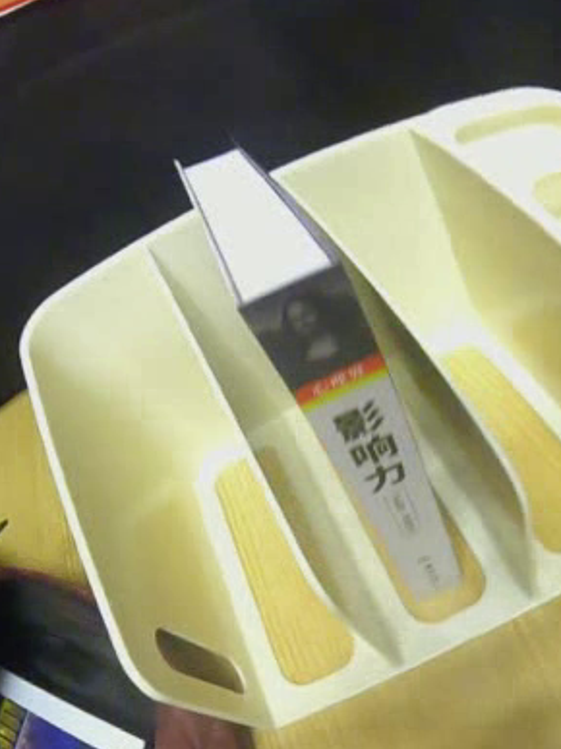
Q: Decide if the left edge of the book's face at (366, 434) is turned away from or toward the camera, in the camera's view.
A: Toward
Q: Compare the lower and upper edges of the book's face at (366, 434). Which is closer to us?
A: Upper
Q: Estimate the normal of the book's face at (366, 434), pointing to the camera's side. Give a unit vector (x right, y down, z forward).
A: [0.25, 0.60, -0.76]
